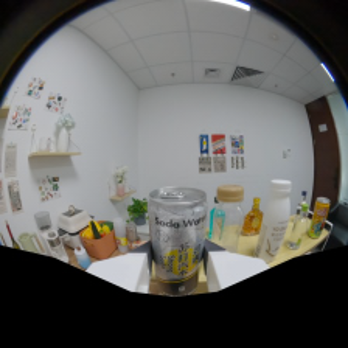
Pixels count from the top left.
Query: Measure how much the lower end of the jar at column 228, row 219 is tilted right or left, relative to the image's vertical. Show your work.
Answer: Ends: lower column 224, row 252; upper column 230, row 185
Result: 5° left
